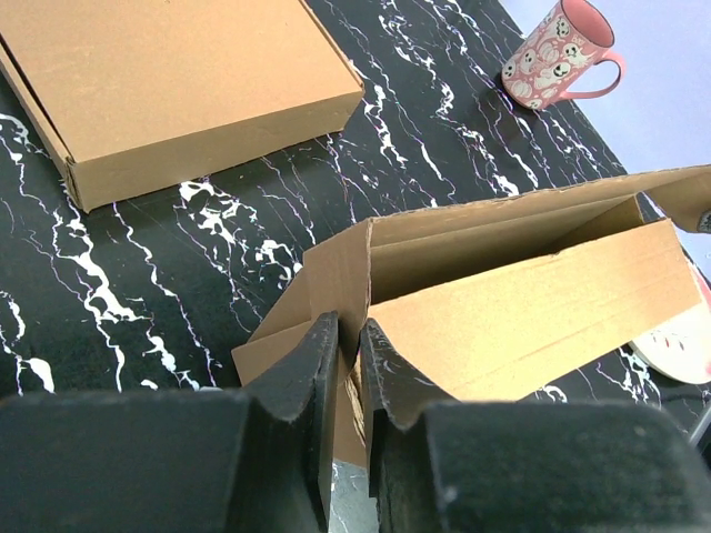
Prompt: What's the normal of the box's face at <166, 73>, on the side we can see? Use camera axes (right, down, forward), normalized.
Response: x=0.38, y=-0.39, z=-0.84

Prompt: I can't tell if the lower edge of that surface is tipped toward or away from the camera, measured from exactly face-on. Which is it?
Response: toward

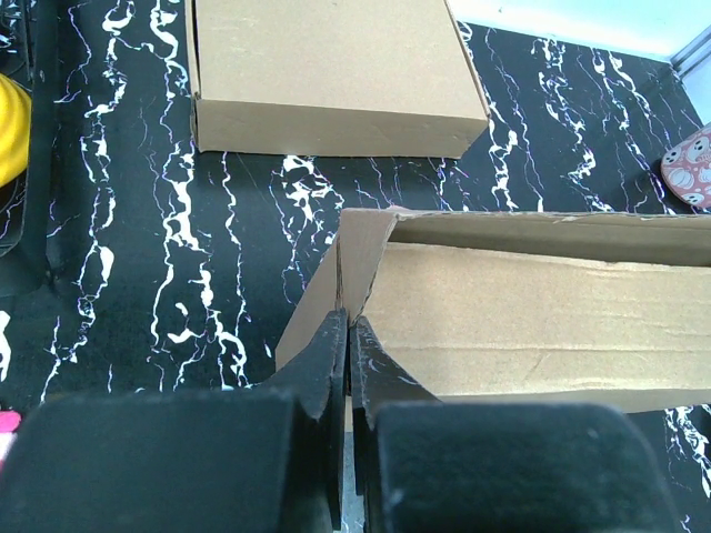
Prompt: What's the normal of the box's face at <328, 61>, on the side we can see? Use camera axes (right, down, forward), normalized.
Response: x=0.28, y=-0.39, z=-0.88

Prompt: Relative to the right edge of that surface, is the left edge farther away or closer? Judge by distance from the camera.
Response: closer

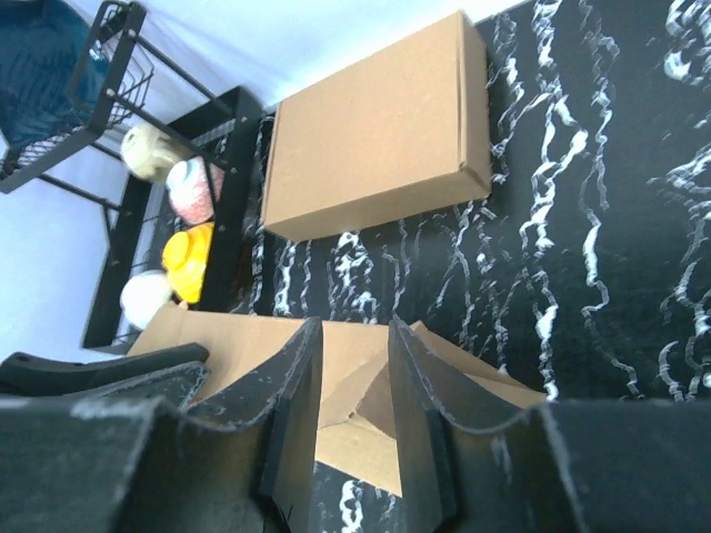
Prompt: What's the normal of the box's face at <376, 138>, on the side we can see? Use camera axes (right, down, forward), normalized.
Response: x=-0.60, y=-0.28, z=-0.75

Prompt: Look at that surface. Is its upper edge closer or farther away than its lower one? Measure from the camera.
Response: farther away

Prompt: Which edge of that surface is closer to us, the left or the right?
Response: right

